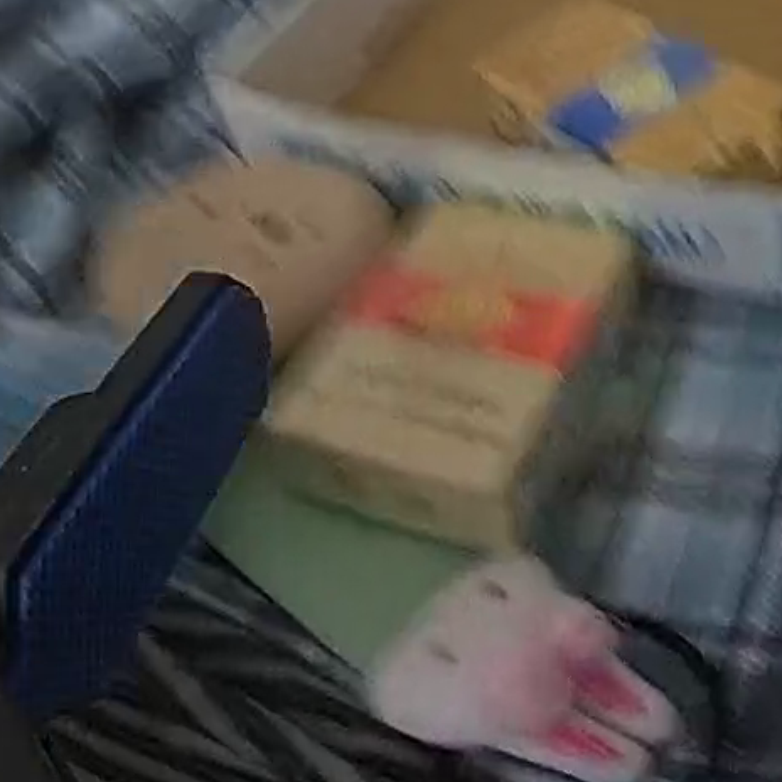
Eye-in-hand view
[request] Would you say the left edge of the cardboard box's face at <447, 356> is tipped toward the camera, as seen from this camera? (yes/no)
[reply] no
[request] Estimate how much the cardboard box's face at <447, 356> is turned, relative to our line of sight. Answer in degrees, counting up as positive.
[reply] 44
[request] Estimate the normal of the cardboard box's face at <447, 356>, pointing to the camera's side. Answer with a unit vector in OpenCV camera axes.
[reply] (-0.19, -0.67, -0.72)
